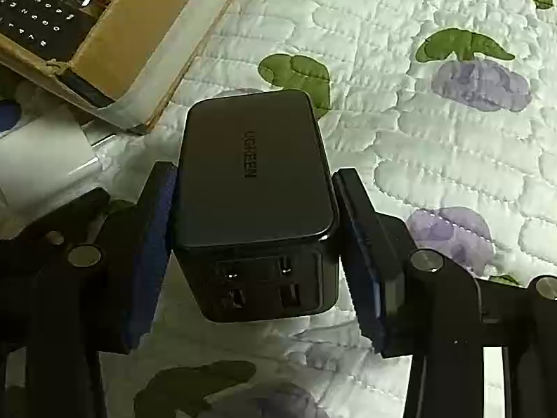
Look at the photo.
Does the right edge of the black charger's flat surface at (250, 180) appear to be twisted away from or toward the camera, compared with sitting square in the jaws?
toward
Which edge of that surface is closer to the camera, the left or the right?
right
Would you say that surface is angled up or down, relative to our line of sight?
up
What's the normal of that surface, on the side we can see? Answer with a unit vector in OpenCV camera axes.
(-0.11, -0.68, -0.73)
